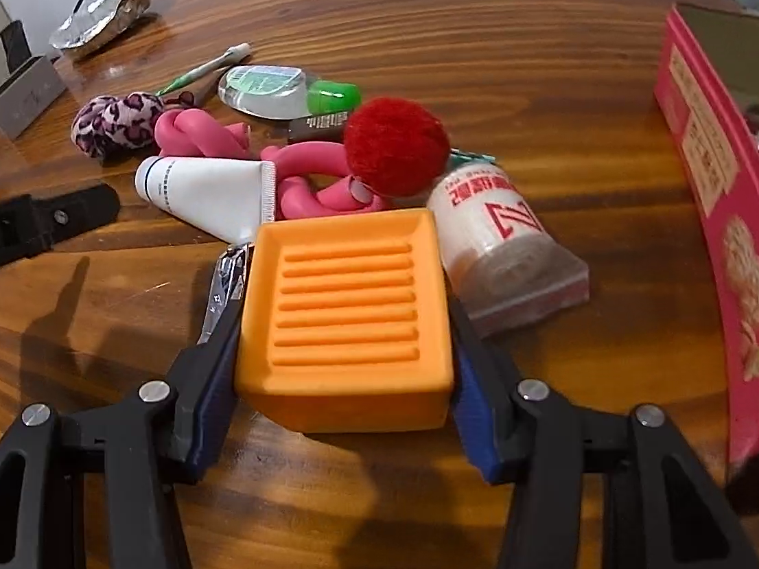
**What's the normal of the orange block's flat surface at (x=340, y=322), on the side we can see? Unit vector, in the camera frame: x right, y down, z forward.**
[-0.11, -0.55, -0.83]

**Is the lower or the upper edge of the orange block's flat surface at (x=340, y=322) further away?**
the upper edge

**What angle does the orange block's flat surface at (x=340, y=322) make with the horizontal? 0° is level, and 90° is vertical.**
5 degrees

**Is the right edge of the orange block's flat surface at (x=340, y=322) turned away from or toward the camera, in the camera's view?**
toward the camera

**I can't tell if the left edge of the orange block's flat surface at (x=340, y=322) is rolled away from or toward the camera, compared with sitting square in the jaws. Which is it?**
away from the camera

